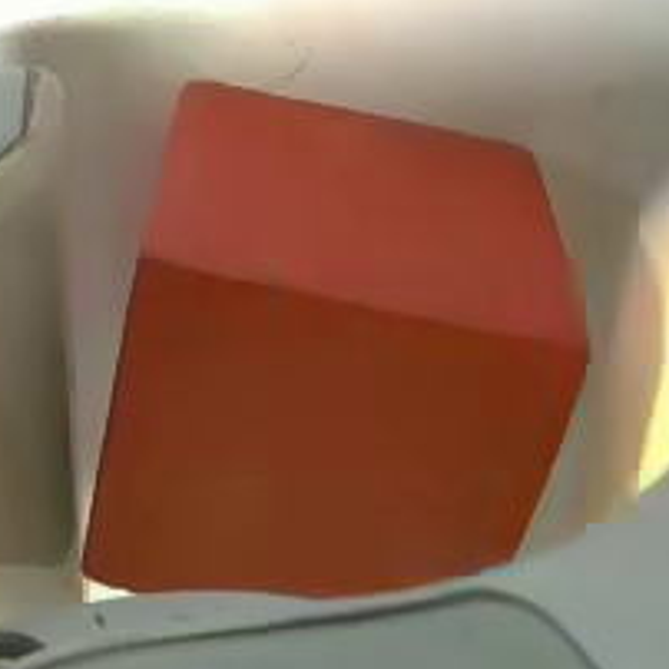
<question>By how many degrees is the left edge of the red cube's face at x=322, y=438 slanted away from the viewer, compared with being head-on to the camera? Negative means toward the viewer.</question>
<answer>2</answer>
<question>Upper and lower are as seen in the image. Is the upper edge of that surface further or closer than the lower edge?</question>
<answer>closer</answer>
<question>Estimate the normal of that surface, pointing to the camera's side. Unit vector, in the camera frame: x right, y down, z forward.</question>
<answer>x=-0.02, y=0.50, z=-0.87</answer>
